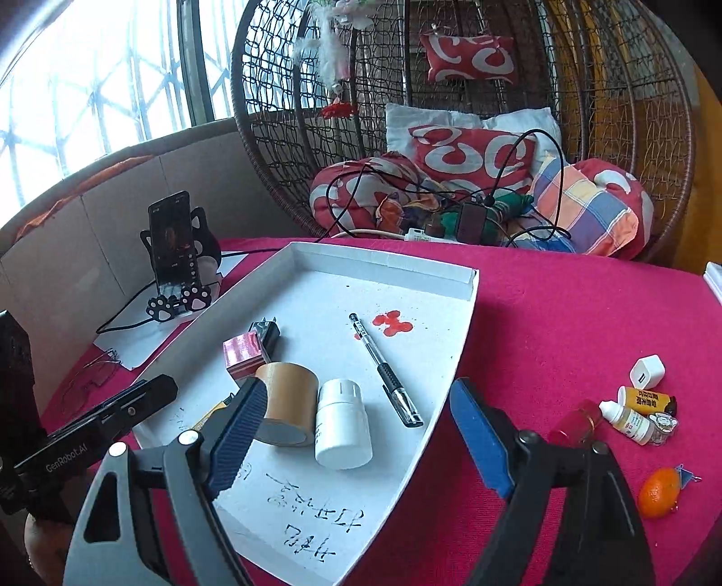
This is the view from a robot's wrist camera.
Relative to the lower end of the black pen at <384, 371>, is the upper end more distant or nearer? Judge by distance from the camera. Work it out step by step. Ends: upper <352, 313>; lower <416, 428>
Axis, lower to upper (right, down, forward): (-0.34, -0.51, 0.79)
Result: more distant
